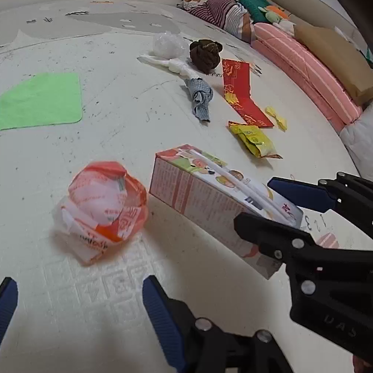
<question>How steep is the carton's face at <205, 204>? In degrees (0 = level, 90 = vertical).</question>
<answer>77 deg.</answer>
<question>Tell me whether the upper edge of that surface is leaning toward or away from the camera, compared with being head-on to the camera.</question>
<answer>Toward the camera.</answer>
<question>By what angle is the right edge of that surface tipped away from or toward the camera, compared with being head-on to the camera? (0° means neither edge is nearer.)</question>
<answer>Toward the camera by 32 deg.</answer>
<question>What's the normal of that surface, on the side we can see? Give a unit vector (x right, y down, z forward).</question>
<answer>x=-0.56, y=0.29, z=-0.78</answer>
